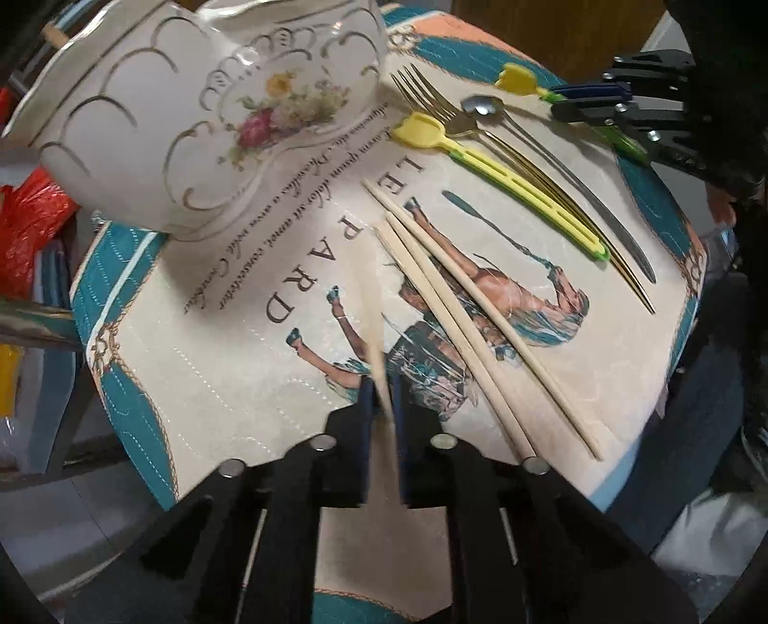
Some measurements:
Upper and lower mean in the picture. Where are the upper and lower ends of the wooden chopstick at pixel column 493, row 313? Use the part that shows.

column 363, row 179 and column 602, row 459

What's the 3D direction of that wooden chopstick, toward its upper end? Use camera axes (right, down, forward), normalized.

[-0.66, -0.74, 0.12]

